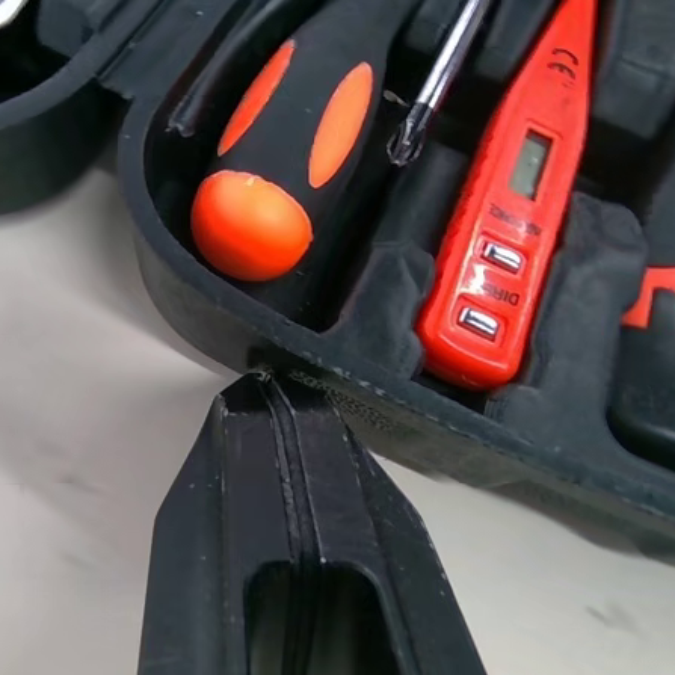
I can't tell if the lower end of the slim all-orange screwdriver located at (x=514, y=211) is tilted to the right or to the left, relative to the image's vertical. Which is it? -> Left.
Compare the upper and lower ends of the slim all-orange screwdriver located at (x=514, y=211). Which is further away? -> Upper.
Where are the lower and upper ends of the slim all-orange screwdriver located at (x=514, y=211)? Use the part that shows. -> (x=461, y=385) and (x=579, y=0)
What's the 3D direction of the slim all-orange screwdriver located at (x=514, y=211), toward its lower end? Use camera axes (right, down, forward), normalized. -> [-0.33, 0.84, -0.43]
